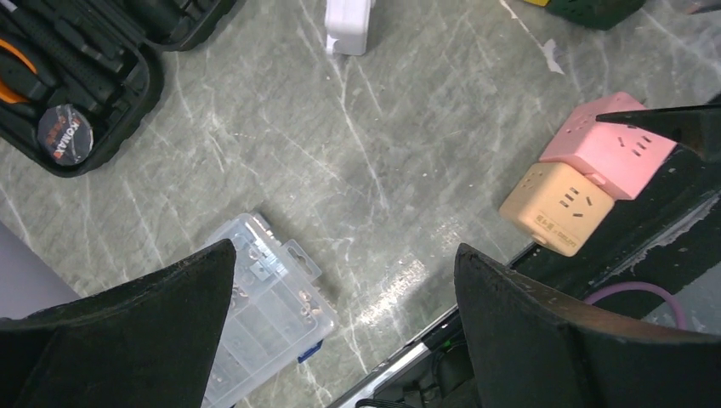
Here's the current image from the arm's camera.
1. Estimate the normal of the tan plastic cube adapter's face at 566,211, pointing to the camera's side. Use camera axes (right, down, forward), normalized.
x=-0.02, y=0.09, z=-1.00
